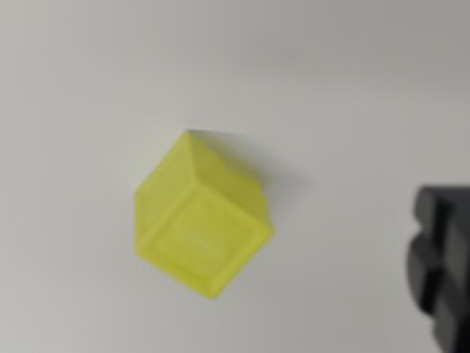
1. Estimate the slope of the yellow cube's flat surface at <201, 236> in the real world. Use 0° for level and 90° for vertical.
1°
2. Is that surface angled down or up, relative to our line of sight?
Down
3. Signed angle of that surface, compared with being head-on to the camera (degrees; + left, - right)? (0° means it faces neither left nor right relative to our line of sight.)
-8
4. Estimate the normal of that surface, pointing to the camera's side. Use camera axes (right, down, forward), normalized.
(0.15, 0.52, -0.84)
